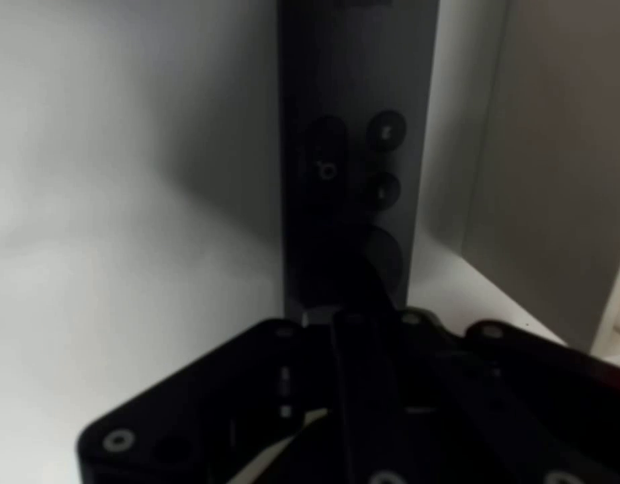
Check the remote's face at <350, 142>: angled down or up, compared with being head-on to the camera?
Down
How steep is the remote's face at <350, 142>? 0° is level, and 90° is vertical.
3 degrees
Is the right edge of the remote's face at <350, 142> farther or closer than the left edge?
Farther
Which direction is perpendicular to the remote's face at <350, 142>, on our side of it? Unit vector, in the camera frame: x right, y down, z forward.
[0.28, 0.39, -0.88]
